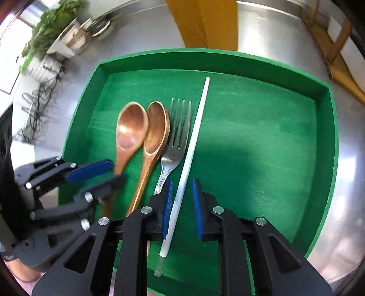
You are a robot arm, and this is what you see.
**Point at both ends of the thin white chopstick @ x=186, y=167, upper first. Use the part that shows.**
x=208, y=77 and x=163, y=257

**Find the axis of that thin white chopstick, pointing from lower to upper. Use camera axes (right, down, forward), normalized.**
x=0.24, y=-0.96, z=0.12

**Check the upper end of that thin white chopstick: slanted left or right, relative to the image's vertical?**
Right

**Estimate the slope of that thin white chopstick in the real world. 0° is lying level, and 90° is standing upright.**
1°

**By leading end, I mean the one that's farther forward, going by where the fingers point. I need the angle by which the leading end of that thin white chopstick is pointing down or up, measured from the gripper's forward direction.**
Up by 69°

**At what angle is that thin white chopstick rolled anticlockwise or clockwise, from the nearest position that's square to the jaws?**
Clockwise by 15°

